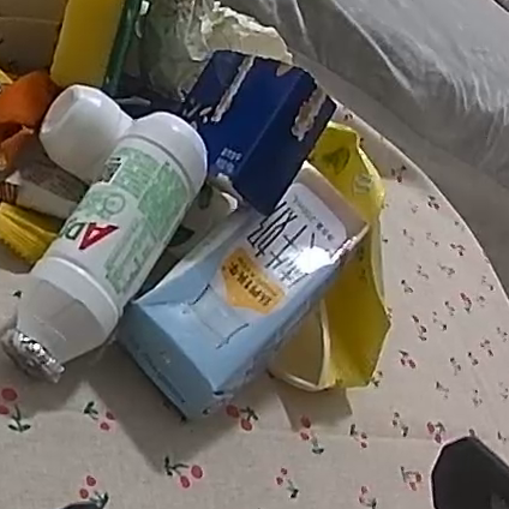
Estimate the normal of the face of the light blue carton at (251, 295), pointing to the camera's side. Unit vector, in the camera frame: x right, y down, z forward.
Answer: (0.32, -0.55, -0.77)
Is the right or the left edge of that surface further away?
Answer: Right
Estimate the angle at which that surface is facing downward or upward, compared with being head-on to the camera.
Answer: 32° up
